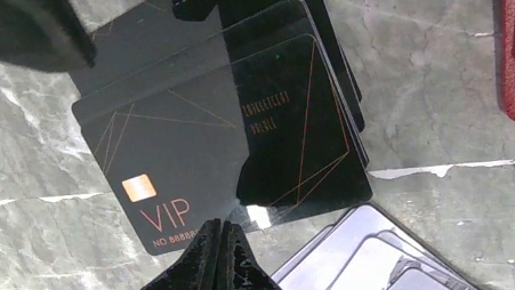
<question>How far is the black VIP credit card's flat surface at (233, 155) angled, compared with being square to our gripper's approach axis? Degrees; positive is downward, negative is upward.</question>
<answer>-26</answer>
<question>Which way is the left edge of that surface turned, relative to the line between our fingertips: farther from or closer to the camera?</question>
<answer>Farther from the camera.</answer>
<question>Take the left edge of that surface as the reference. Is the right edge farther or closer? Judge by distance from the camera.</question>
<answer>Closer.</answer>
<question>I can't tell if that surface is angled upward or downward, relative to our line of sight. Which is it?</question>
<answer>Downward.</answer>
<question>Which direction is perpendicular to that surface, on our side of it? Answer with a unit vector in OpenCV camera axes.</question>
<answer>[-0.27, 0.34, -0.90]</answer>
